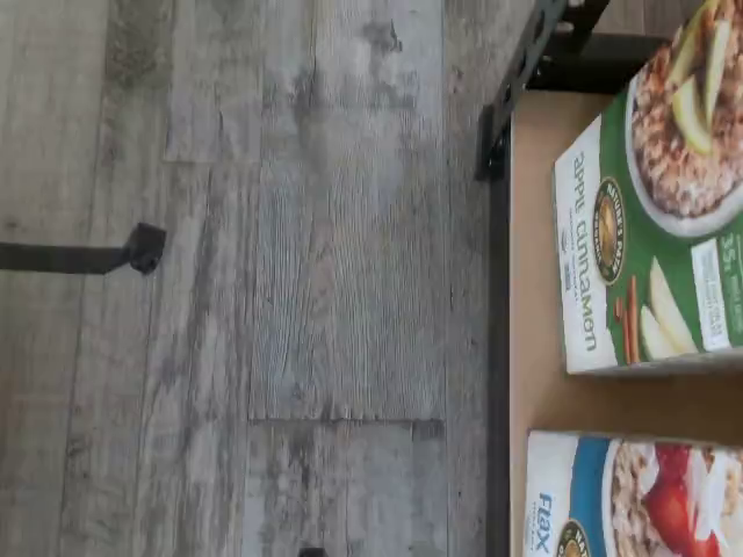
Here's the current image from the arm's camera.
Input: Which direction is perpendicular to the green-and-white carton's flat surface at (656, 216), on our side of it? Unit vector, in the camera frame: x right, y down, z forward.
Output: x=-1.00, y=0.00, z=-0.07
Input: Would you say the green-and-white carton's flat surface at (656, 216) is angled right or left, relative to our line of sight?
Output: left
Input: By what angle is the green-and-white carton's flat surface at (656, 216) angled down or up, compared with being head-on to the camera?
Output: up by 3 deg
